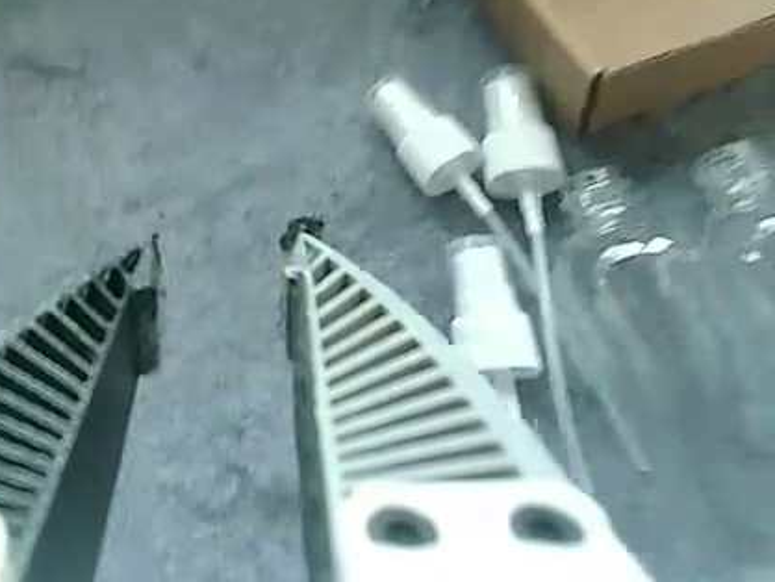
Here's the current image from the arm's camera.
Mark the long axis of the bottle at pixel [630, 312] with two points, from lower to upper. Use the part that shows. [669, 468] and [592, 169]
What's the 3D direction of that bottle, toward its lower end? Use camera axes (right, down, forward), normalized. [0.10, 0.96, -0.28]
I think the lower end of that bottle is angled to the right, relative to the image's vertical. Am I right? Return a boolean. true
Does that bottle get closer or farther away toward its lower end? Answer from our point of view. closer
